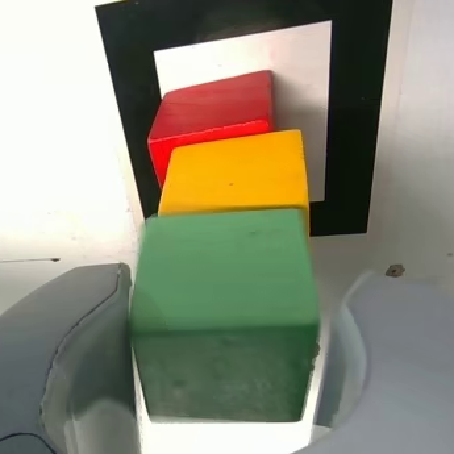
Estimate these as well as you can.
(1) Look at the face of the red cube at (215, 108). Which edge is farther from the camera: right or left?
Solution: left
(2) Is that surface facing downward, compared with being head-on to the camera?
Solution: no
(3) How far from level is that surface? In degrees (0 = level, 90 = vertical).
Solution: 90°
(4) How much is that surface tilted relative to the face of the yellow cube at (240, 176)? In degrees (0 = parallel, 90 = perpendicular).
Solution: 2°
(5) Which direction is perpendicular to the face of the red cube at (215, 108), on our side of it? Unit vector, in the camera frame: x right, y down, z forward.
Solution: x=-0.17, y=-0.81, z=-0.56
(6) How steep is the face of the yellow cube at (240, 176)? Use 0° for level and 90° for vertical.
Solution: 88°
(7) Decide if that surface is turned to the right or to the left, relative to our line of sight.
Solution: left
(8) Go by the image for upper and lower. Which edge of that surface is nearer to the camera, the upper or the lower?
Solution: lower
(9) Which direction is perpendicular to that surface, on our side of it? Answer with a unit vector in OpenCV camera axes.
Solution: x=-0.13, y=-0.80, z=-0.58
